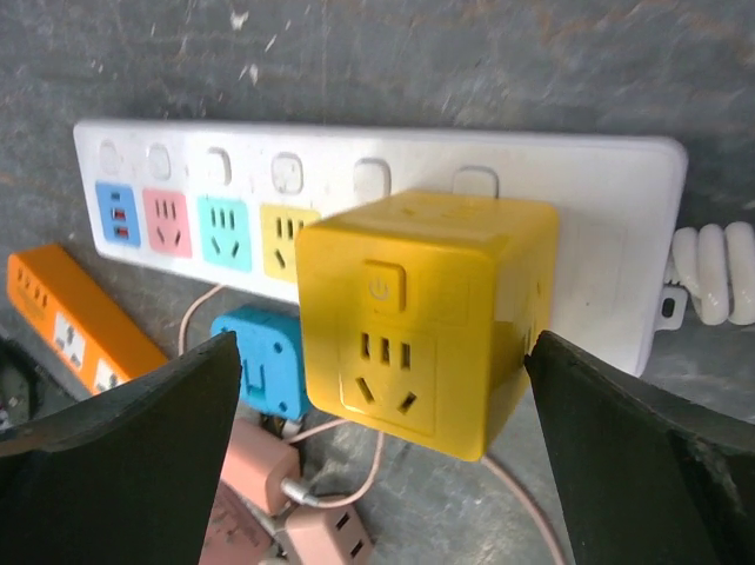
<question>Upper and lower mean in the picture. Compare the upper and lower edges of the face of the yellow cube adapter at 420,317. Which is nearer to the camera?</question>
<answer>The upper edge</answer>
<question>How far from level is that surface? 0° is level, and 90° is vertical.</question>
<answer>3°</answer>
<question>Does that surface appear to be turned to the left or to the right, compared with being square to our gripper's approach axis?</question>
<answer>To the left</answer>
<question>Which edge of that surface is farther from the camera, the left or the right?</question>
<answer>The left edge</answer>
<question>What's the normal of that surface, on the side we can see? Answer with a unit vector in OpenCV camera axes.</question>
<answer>x=-0.49, y=0.24, z=-0.84</answer>
